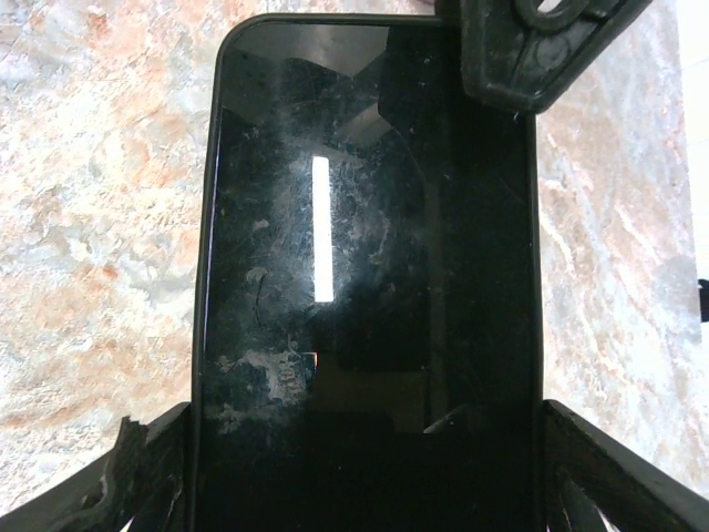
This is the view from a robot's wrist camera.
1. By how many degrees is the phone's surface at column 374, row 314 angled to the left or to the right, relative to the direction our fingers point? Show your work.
Normal (right, down, forward): (0.01, -0.12, -0.99)
Fingers: (0.02, -0.44, 0.90)
Result: 3 degrees right
